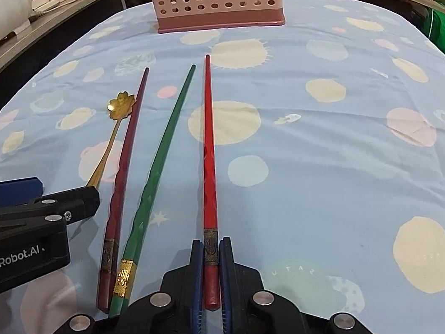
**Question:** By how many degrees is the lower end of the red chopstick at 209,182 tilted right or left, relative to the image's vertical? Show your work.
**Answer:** Ends: lower 212,310; upper 207,55
Result: right by 1°

